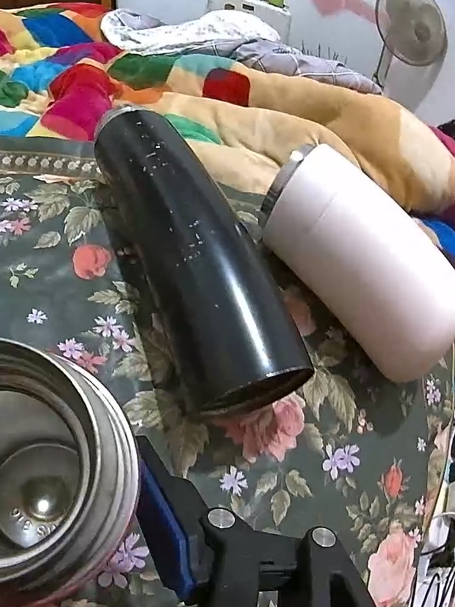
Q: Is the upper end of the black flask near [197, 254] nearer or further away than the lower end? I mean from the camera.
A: further away
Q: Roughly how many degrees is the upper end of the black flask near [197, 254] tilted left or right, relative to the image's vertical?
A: 26 deg left
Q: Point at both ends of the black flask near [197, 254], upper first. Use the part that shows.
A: [112, 112] and [258, 409]
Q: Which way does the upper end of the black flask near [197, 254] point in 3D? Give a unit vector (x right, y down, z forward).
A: (-0.37, -0.82, 0.42)
